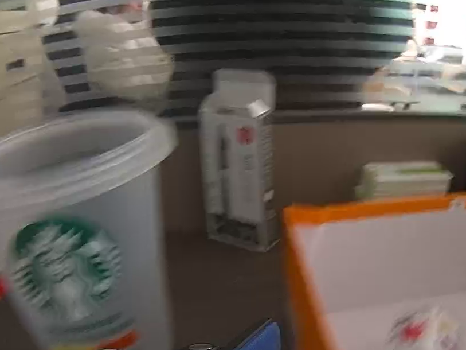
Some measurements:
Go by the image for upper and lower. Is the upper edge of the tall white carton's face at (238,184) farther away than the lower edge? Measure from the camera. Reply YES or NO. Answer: NO
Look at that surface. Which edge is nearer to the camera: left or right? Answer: right
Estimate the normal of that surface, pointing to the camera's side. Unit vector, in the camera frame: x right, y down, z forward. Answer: x=-0.58, y=0.36, z=-0.73
